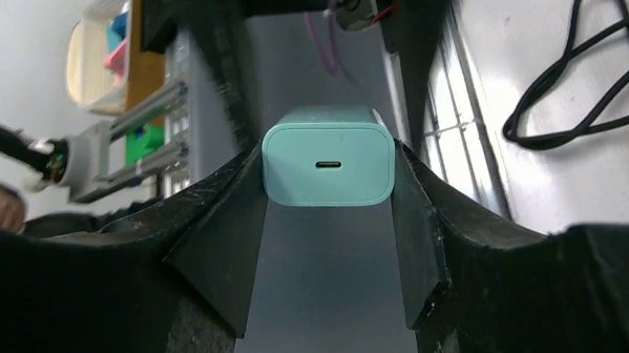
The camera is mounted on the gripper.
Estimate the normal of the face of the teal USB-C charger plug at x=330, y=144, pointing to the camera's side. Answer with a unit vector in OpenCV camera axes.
(-0.09, 0.32, -0.94)

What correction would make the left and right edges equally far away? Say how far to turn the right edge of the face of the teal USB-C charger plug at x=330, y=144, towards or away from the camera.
turn it away from the camera by 3 deg

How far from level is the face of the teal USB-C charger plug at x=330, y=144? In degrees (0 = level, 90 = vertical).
42 deg

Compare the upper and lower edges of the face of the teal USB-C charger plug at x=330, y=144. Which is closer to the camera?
the upper edge

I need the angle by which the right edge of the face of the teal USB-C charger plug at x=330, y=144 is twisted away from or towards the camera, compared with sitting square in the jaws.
0 deg

